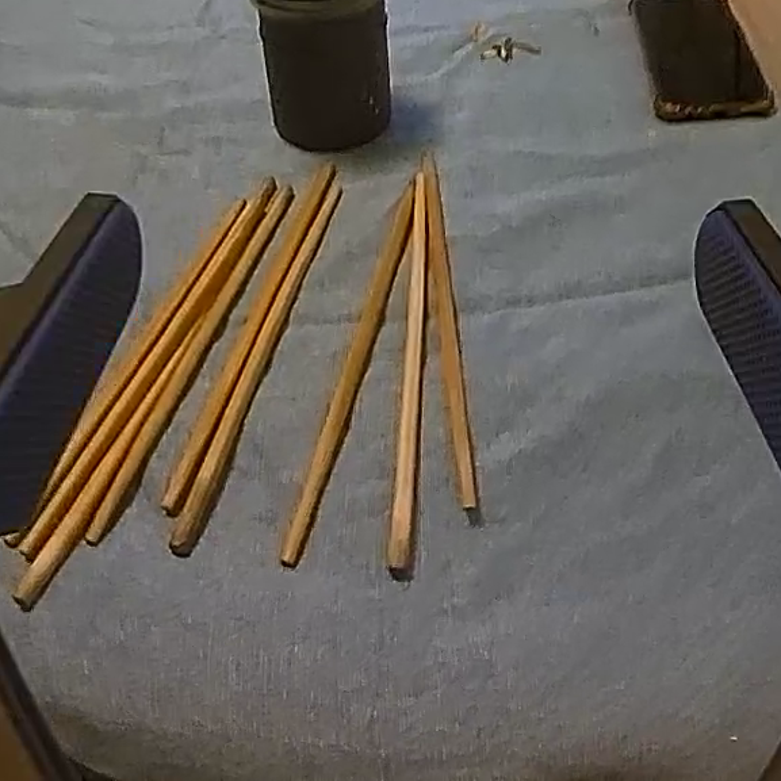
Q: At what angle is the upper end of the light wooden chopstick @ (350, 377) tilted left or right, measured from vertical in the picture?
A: 19° right.
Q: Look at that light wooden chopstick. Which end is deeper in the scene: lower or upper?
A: The upper end.
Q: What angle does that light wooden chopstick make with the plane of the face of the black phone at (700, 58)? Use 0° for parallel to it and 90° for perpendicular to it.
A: 1°.
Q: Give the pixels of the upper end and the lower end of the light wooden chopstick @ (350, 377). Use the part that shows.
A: (413, 185) and (286, 566)
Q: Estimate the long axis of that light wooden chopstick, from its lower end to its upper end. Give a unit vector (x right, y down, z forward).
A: (0.22, -0.78, 0.58)
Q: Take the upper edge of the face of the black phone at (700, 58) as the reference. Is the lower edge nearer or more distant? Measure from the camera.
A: Nearer.
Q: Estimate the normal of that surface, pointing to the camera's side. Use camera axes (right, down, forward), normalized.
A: (-0.10, -0.60, -0.80)
